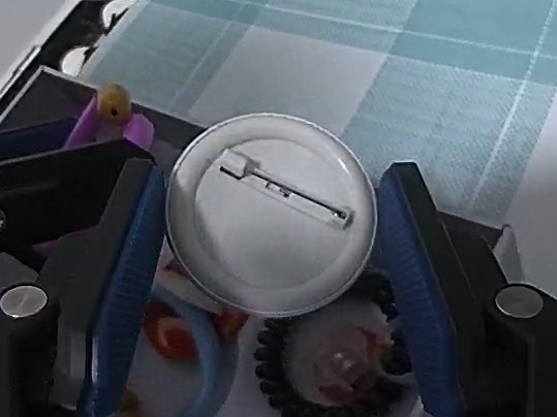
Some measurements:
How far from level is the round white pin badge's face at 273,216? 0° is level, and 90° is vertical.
35 degrees.

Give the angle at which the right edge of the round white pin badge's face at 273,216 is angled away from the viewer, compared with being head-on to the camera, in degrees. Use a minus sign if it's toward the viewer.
5

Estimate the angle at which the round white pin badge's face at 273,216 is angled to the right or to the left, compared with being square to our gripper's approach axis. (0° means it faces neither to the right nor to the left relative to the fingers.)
7 degrees to the right.

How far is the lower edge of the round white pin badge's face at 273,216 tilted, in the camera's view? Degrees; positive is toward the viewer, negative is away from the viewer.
11

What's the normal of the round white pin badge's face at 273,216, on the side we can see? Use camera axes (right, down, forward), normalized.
x=0.10, y=-0.20, z=-0.98

